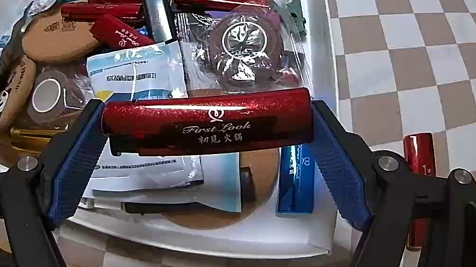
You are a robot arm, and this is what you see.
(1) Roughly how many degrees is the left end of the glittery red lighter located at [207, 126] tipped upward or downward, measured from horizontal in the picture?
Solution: down by 3°
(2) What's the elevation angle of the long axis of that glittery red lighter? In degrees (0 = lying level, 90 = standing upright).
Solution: 5°
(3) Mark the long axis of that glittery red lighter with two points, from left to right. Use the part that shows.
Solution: [101, 128] and [313, 116]
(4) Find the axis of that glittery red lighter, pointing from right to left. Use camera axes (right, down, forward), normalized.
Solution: (-0.99, 0.08, -0.07)
